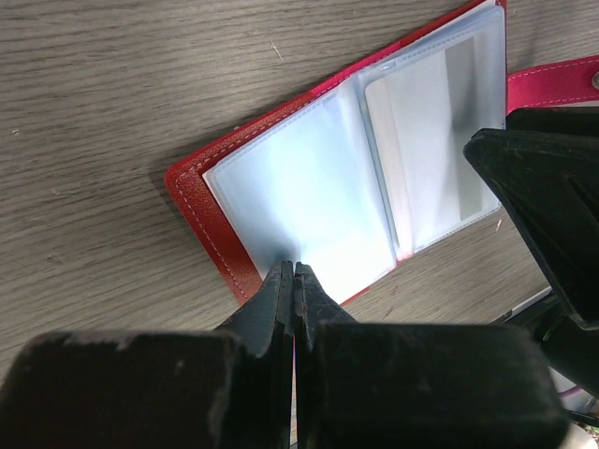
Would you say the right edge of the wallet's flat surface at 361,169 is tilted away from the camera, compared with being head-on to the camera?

yes

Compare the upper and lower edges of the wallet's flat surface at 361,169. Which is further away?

lower

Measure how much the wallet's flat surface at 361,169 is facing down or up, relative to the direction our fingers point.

26° up

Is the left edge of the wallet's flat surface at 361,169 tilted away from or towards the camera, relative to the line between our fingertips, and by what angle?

24° towards

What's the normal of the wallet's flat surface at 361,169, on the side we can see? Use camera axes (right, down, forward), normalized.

x=0.42, y=0.38, z=-0.83

